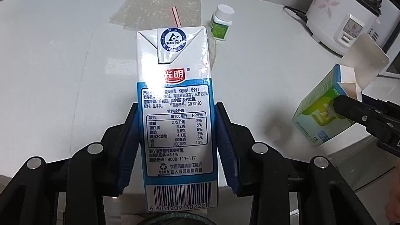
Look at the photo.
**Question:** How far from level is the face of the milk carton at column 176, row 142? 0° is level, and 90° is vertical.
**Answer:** 34°

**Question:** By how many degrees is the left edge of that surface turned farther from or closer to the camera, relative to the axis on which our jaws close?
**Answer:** Farther by 2°

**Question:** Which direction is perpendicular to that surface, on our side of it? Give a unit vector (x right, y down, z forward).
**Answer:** [0.08, -0.02, -1.00]

